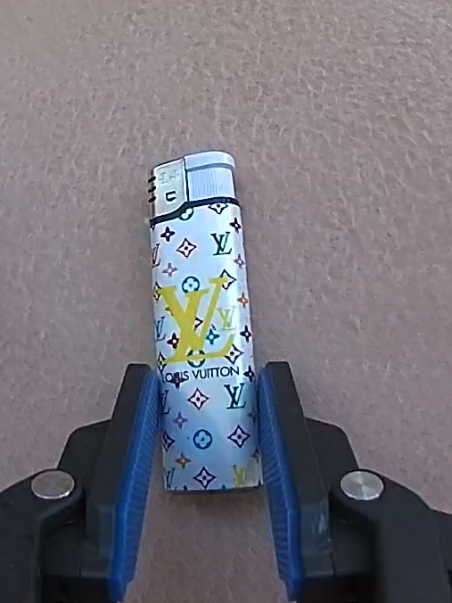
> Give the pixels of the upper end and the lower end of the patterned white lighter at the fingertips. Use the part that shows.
(193, 153) and (218, 490)
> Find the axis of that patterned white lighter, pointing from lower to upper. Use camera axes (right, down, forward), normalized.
(-0.08, -0.96, 0.26)
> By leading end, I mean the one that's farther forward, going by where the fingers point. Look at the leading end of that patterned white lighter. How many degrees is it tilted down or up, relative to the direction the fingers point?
53° up
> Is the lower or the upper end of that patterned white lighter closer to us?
Lower
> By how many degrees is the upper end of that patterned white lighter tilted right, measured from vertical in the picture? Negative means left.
-4
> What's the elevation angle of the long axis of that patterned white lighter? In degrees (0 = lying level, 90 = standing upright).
3°
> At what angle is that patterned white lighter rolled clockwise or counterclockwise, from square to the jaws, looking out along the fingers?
5° counterclockwise
